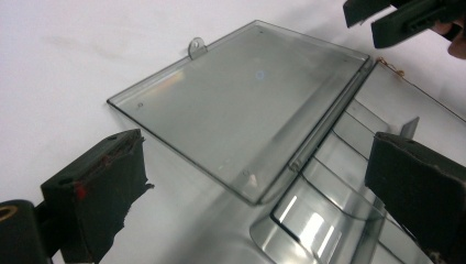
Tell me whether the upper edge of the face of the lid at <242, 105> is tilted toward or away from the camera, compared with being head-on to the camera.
Away from the camera
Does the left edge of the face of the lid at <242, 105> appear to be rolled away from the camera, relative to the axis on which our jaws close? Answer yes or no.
No
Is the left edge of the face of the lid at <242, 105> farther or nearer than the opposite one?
Nearer
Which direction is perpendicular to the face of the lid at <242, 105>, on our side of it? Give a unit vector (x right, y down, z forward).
[0.25, -0.52, -0.81]
